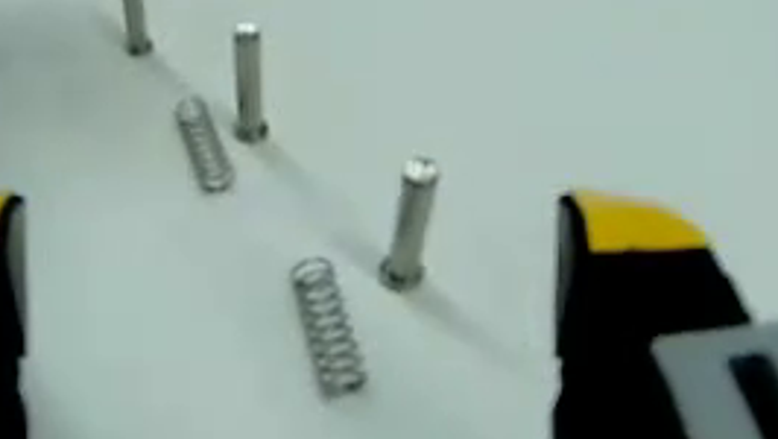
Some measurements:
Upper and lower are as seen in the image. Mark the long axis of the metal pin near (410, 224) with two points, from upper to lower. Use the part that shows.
(423, 158) and (397, 289)
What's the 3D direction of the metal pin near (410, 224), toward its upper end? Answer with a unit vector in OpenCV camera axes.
[0.09, -0.65, -0.75]
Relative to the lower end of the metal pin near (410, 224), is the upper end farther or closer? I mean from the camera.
Closer
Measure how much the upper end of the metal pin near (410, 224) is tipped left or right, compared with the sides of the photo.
11° right
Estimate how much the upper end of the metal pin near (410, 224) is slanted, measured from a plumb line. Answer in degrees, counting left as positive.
0
